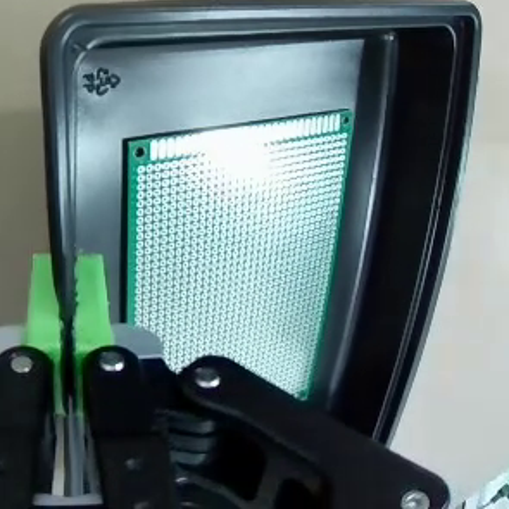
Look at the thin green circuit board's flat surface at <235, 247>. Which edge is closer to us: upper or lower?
Upper

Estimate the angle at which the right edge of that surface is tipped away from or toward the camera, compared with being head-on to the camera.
34 degrees away

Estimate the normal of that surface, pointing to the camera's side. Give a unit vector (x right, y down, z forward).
(0.52, 0.44, -0.73)

